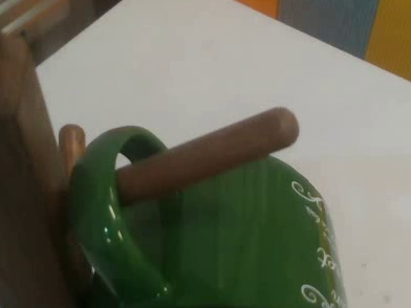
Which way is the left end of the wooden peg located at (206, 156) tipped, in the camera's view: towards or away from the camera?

away from the camera

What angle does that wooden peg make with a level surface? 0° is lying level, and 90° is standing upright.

28 degrees

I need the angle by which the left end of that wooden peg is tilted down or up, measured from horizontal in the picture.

down by 21 degrees

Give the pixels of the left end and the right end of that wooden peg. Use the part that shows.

(116, 191) and (296, 120)

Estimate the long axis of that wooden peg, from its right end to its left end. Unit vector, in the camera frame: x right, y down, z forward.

[-0.89, 0.35, 0.30]

